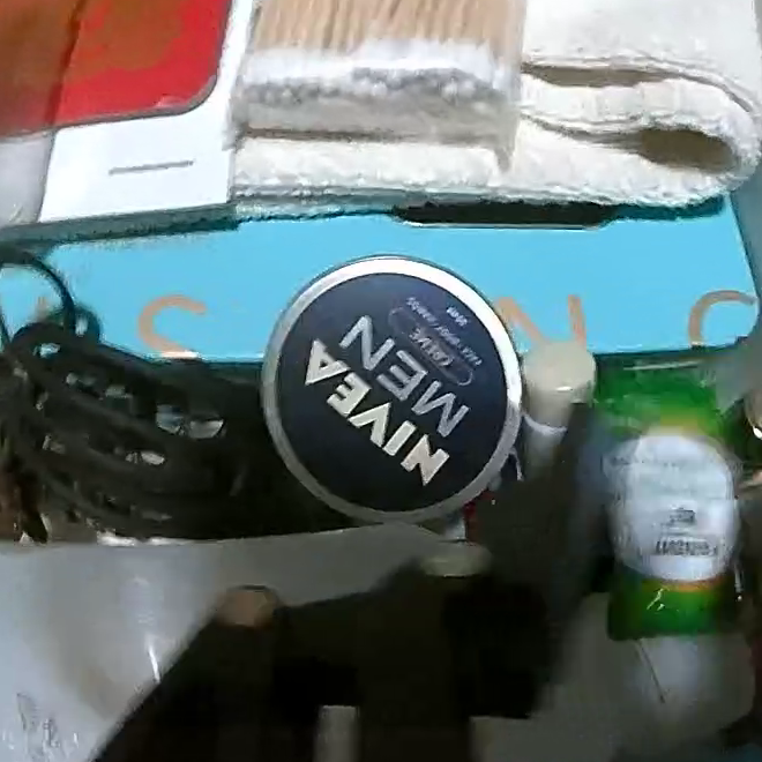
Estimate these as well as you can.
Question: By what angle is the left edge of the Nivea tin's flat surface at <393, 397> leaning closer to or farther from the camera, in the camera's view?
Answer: closer by 1°

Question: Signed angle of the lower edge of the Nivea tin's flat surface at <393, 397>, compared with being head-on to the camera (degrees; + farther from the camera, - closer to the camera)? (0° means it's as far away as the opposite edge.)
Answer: 6

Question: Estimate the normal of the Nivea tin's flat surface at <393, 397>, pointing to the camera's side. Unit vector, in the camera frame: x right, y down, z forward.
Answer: x=0.01, y=0.08, z=-1.00

